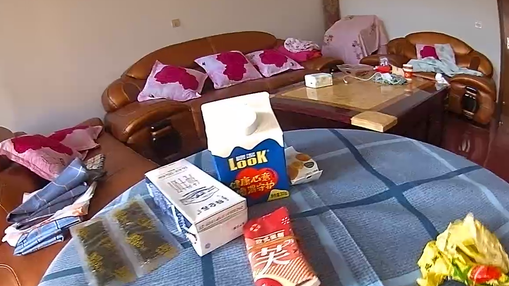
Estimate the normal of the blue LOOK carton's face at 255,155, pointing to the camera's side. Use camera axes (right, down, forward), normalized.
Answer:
[0.24, 0.31, -0.92]
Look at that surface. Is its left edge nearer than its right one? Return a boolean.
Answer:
true
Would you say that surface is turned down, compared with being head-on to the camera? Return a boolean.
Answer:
true
